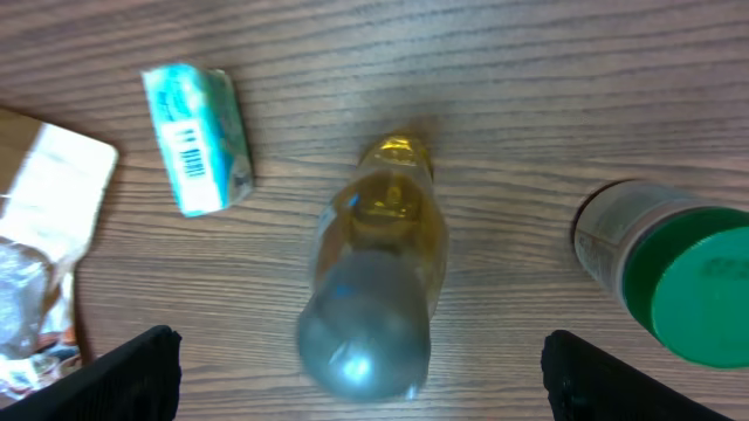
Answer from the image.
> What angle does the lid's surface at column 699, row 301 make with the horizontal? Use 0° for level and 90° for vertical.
3°
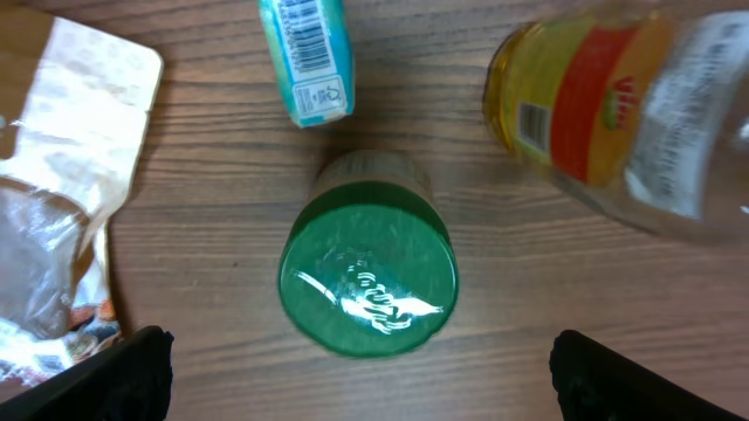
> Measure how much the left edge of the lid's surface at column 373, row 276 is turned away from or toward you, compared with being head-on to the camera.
away by 2°
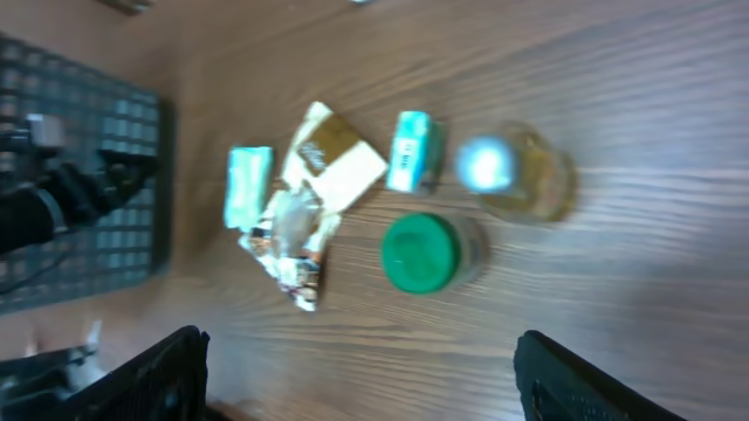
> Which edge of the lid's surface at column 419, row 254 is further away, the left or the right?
left
